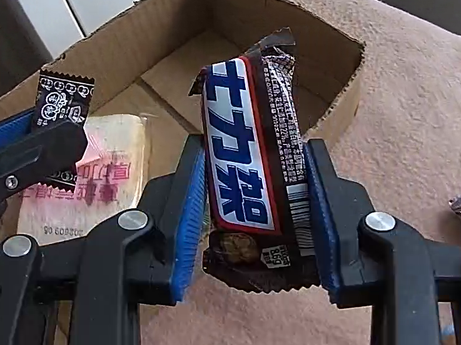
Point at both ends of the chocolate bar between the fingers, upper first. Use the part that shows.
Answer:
x=248, y=30 and x=262, y=292
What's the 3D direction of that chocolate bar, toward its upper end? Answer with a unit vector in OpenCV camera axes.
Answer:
(-0.04, -0.99, 0.11)
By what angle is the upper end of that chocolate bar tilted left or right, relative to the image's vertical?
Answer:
3 deg left.
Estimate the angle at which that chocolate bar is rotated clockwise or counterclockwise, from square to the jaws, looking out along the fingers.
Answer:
4 deg counterclockwise.
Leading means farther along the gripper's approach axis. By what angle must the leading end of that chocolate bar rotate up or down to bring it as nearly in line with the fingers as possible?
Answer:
Turn it 51 deg down.
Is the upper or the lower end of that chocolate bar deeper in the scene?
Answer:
Upper.
